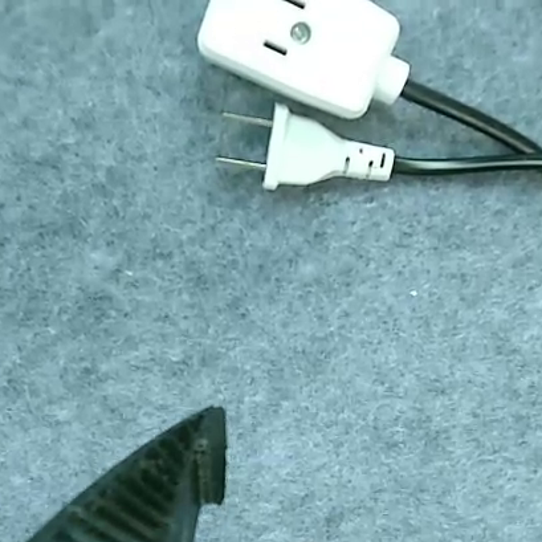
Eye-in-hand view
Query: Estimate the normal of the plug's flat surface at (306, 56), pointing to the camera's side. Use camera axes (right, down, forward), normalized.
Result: x=0.06, y=0.23, z=-0.97
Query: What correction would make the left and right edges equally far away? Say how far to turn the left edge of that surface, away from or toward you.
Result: Turn it 7 degrees away from me.
